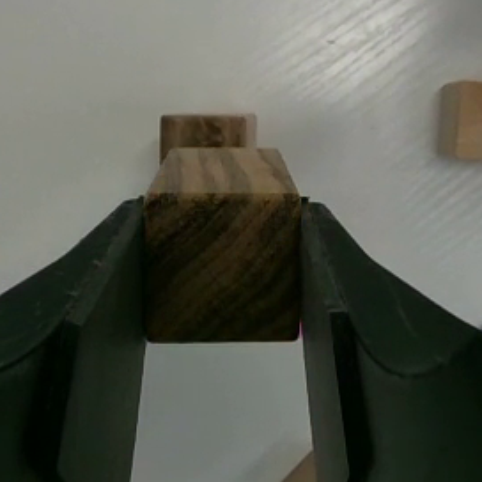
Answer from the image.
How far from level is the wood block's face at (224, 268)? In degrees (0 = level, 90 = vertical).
6 degrees

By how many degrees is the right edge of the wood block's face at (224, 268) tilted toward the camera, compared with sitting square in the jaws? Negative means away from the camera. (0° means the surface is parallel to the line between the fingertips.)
-2

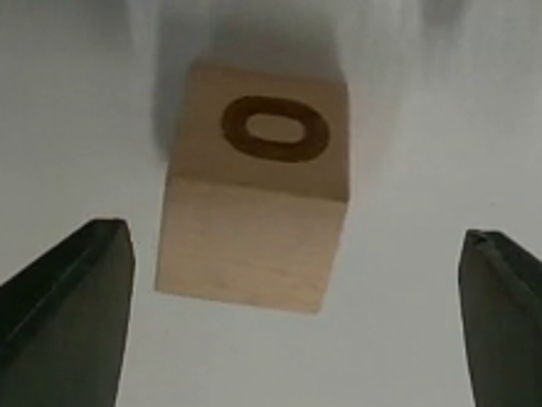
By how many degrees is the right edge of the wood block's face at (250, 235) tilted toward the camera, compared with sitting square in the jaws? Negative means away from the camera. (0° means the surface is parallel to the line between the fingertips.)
2

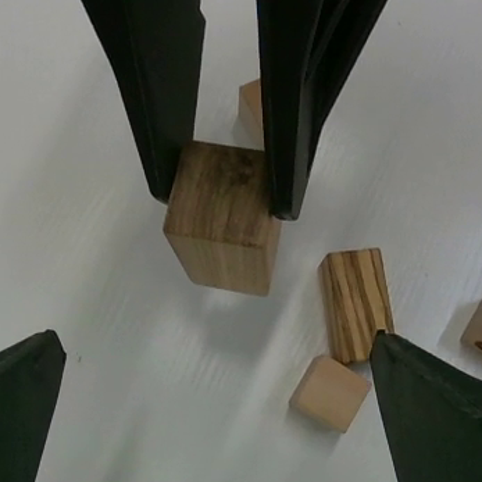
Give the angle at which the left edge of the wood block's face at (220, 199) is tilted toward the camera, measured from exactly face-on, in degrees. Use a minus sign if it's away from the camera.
-6

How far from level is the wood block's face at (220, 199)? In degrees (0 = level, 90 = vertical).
5 degrees

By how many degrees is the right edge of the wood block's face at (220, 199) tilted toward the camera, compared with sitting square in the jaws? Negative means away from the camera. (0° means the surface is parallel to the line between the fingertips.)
4

